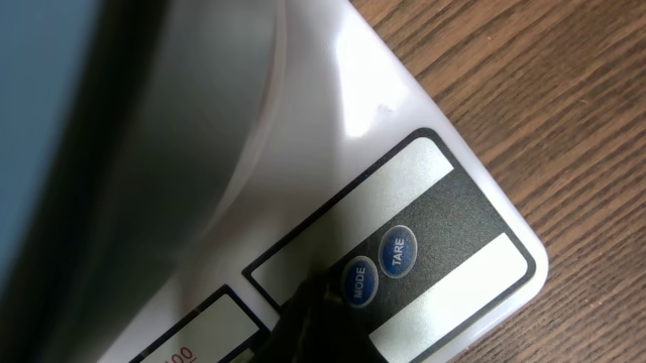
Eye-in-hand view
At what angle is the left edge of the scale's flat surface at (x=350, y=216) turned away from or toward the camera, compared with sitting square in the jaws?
1° away from the camera
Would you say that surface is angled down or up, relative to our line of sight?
down
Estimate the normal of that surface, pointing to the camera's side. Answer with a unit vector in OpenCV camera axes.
[-0.02, 0.09, -1.00]
